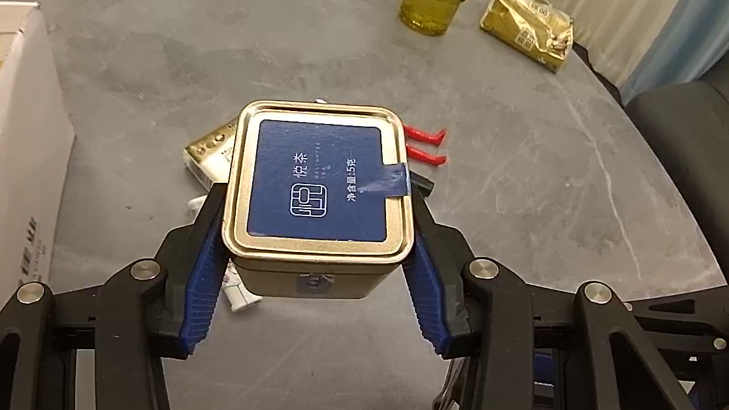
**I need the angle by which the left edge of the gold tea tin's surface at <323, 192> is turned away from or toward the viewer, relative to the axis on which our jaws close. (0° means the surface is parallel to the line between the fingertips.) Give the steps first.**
Normal (right, down, forward): (0.18, -0.38, -0.91)
Line between the fingertips: (0.99, -0.02, 0.14)
Result: 3 degrees toward the viewer

